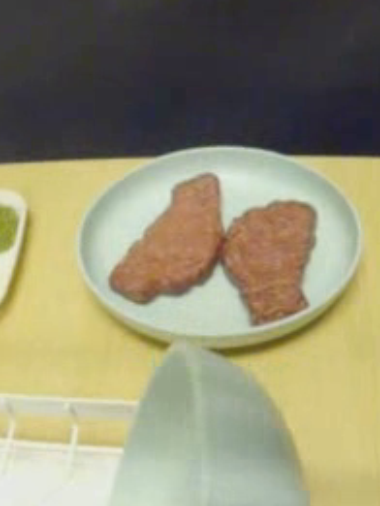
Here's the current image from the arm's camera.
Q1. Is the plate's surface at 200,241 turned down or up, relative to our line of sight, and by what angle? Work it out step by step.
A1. Normal (right, down, forward): [-0.10, -0.72, -0.68]
Result: Up by 48 degrees.

